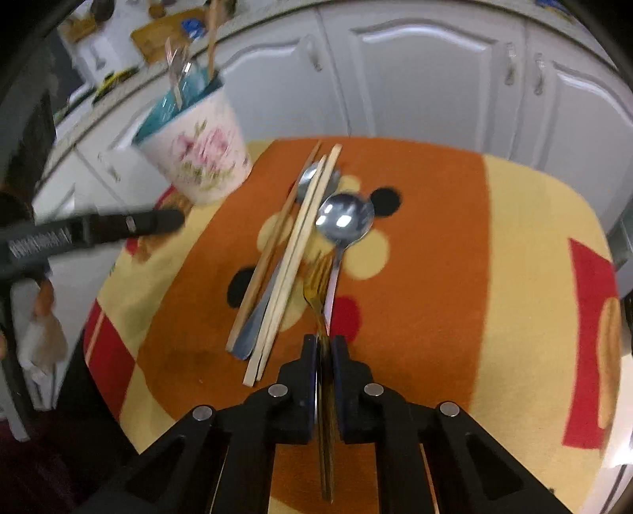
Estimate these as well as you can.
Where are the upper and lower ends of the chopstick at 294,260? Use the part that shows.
335,143 and 258,380
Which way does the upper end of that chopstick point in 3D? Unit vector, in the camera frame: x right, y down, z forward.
[0.25, -0.87, 0.42]
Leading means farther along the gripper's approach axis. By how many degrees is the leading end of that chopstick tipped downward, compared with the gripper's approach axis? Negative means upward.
-55
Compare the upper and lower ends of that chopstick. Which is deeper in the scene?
Upper
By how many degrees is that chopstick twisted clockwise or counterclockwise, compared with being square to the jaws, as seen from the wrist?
17 degrees CW
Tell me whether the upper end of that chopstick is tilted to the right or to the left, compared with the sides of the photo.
Right
